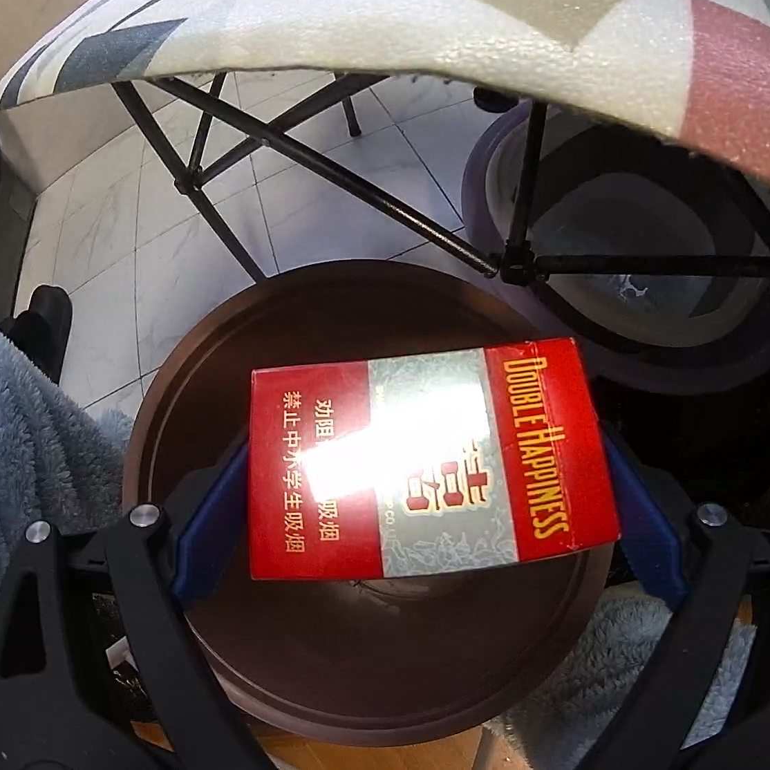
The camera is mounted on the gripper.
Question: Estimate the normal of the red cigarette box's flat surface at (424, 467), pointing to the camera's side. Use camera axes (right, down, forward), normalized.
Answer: (-0.11, -0.35, -0.93)

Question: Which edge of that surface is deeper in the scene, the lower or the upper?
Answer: upper

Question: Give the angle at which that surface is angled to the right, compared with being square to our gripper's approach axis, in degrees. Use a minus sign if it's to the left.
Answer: -2

